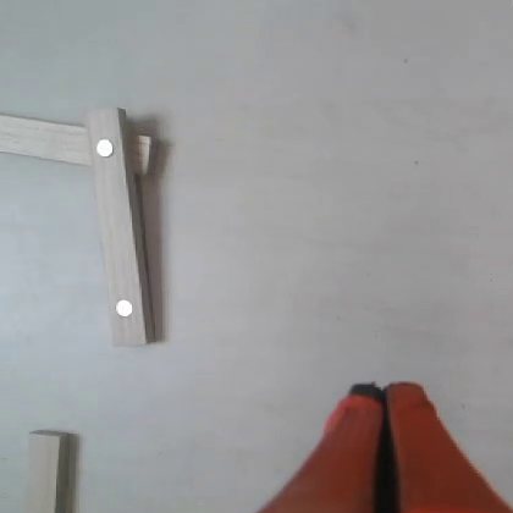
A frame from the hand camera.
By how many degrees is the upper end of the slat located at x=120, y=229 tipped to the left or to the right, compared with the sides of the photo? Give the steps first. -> Ends: upper x=106, y=109; lower x=133, y=345
Result: Left by 6 degrees
